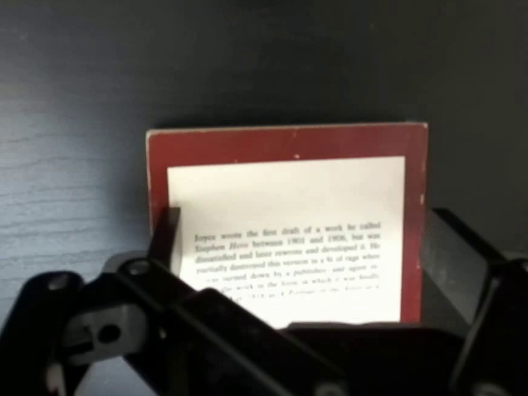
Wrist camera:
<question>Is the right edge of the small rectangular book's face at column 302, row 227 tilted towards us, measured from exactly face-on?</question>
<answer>nope</answer>
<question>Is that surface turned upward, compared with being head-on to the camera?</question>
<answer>nope</answer>
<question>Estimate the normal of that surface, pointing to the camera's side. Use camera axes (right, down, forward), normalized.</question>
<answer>[0.23, 0.18, -0.96]</answer>
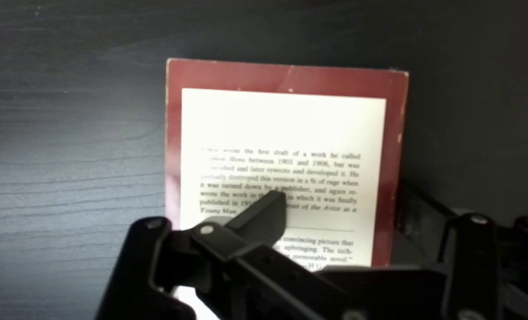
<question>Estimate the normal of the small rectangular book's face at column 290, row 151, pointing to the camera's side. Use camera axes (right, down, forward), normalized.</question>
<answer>[-0.04, 0.13, -0.99]</answer>
